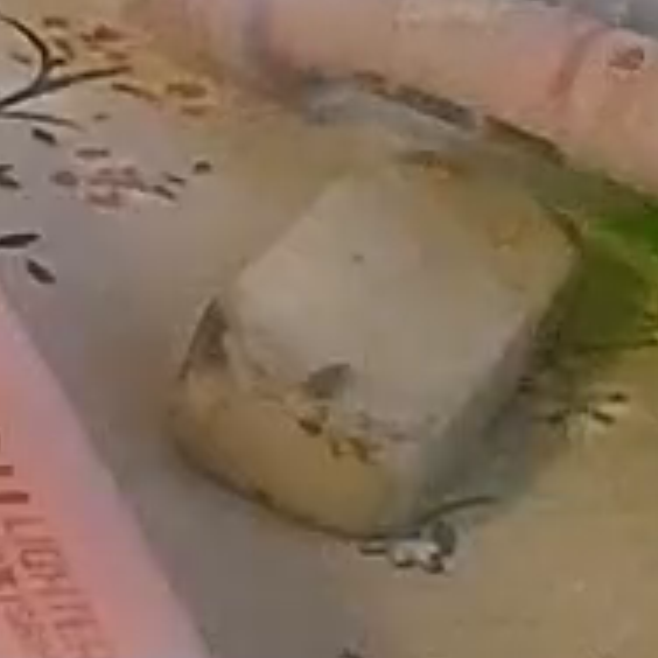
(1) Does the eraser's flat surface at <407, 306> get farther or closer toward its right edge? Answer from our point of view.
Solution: farther
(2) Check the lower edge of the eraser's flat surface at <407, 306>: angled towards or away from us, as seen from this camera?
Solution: towards
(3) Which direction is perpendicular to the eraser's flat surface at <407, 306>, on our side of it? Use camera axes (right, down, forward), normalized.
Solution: x=0.27, y=-0.79, z=-0.55
